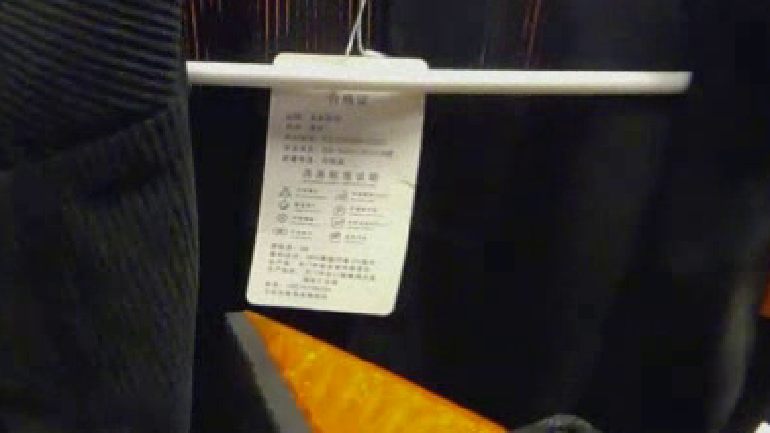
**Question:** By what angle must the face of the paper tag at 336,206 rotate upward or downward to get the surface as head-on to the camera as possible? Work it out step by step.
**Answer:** Normal (right, down, forward): x=0.10, y=0.24, z=-0.97
Result: turn it 13° upward

